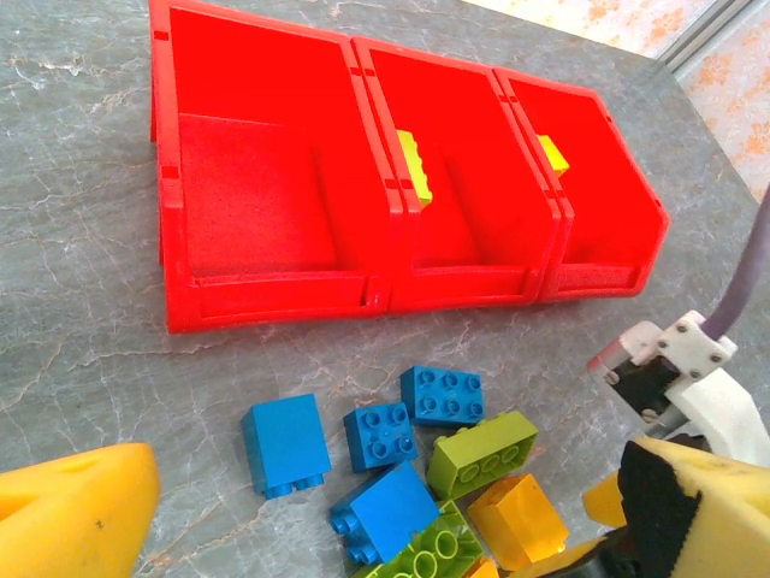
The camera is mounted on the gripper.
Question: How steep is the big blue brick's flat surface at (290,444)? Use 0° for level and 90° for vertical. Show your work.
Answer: Normal (right, down, forward): x=0.38, y=-0.42, z=-0.83
Up: x=0.41, y=-0.45, z=-0.80
Result: 3 deg

